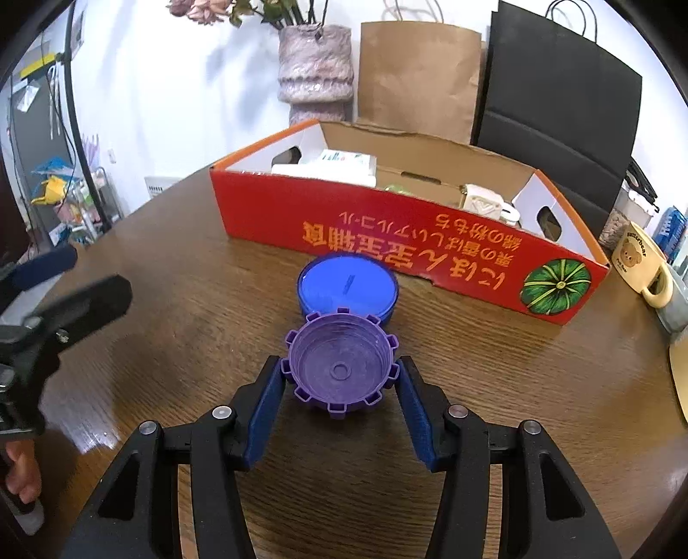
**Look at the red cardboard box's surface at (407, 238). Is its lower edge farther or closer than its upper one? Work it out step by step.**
Normal (right, down, forward): (-0.32, 0.69, -0.64)
Result: farther

